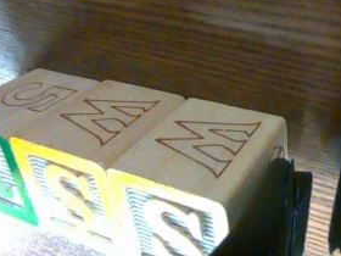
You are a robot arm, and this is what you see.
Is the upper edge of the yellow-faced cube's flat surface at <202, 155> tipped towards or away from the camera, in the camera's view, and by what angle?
away from the camera by 50 deg

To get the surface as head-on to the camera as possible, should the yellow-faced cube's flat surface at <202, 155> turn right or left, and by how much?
turn it right by 11 deg

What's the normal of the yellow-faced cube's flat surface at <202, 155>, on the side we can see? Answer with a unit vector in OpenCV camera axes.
[-0.16, -0.80, -0.57]

